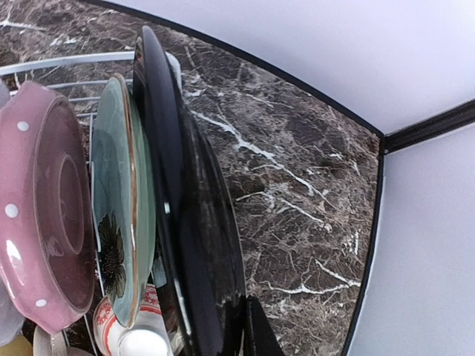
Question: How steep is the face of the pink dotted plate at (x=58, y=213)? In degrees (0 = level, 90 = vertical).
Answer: 90°.

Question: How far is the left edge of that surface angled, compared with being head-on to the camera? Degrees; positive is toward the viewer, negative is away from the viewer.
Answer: 71

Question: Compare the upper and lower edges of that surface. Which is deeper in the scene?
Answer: The upper edge.

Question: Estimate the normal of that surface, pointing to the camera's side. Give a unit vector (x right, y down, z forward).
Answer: x=0.93, y=-0.08, z=0.37

